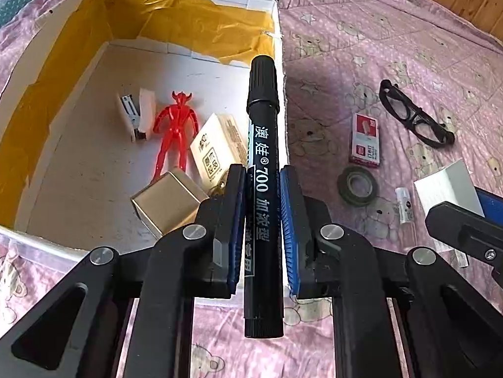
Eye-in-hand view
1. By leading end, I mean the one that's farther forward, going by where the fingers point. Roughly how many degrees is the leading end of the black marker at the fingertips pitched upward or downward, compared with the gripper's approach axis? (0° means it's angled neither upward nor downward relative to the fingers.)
up by 36°
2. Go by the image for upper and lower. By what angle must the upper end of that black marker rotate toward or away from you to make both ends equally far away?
turn it toward me by 24°
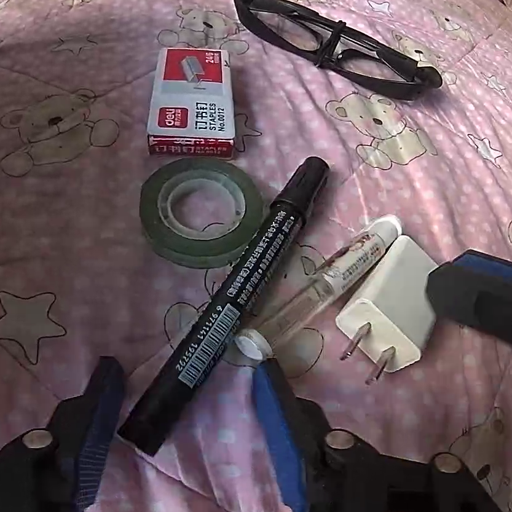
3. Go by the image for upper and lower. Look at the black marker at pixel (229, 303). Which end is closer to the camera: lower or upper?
lower
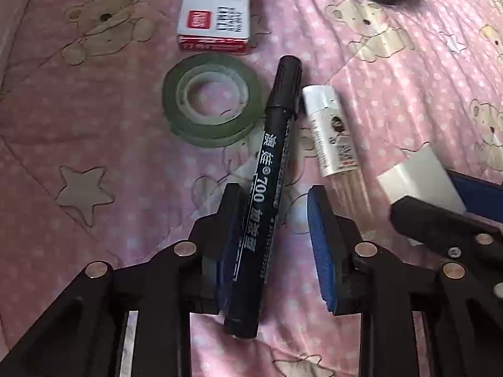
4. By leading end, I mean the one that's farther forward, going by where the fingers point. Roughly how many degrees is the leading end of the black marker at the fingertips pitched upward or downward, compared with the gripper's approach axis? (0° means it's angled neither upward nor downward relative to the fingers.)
up by 44°
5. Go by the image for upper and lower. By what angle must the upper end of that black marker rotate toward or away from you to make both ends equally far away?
turn it toward me by 19°
